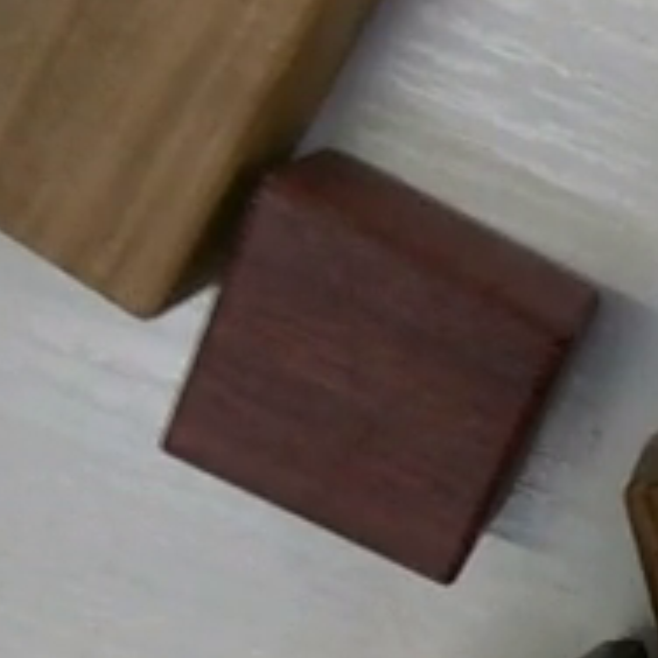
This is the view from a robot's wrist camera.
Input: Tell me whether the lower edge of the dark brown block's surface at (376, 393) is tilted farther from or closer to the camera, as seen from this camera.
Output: Farther.
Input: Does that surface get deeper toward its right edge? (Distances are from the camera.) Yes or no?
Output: No.
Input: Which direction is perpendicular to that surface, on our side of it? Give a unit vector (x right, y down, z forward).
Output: [-0.35, 0.27, -0.90]
